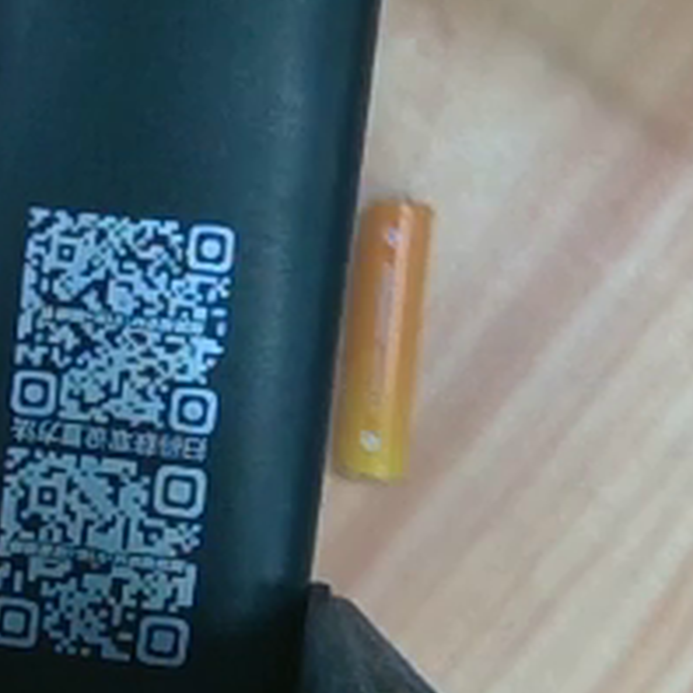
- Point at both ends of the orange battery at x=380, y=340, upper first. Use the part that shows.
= x=393, y=199 and x=366, y=479
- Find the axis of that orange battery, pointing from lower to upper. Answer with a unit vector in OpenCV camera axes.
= (0.09, -1.00, 0.02)
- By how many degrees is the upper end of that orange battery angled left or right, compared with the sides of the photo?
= 6° right
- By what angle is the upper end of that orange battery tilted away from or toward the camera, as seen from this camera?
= 2° away
